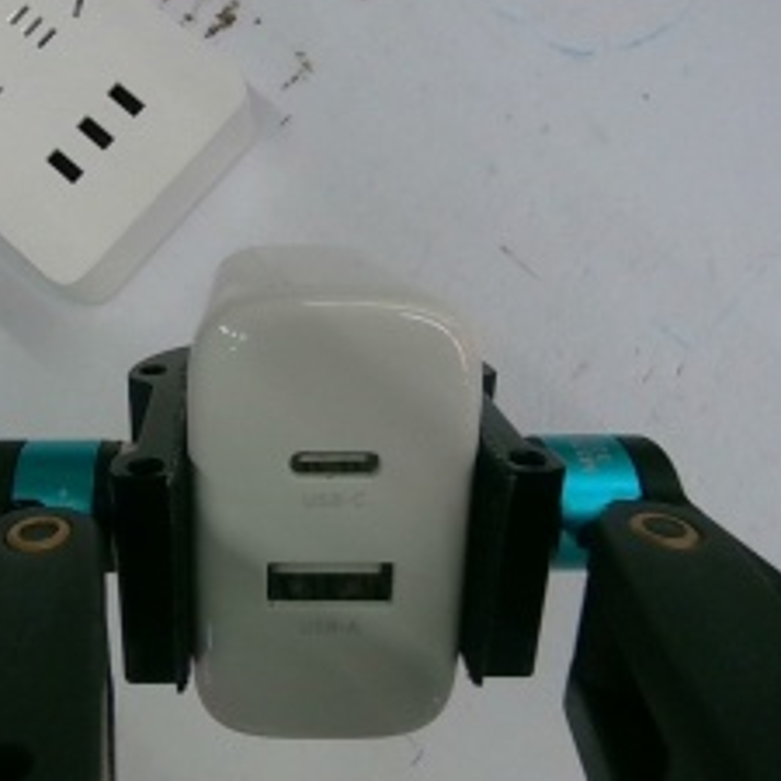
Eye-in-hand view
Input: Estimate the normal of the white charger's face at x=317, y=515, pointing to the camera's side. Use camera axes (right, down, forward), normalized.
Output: x=0.17, y=0.25, z=-0.95
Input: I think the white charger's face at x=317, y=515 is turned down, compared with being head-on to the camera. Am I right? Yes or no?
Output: Yes.
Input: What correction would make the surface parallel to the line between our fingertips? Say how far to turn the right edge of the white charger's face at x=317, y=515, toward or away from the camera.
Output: Turn it away from the camera by 2 degrees.
